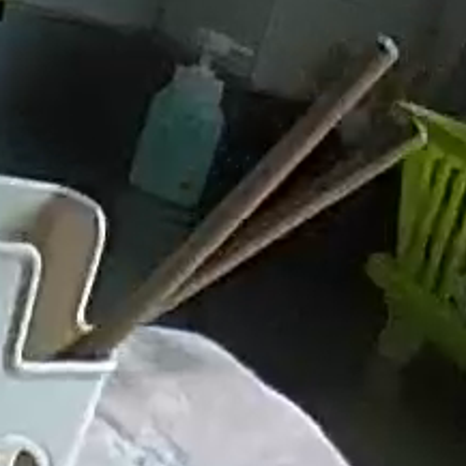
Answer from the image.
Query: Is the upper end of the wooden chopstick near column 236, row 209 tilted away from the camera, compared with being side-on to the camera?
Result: No.
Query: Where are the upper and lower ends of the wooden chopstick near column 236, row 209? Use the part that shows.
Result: column 393, row 43 and column 75, row 374
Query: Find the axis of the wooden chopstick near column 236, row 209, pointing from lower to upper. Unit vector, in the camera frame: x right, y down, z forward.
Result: (0.62, -0.62, -0.47)
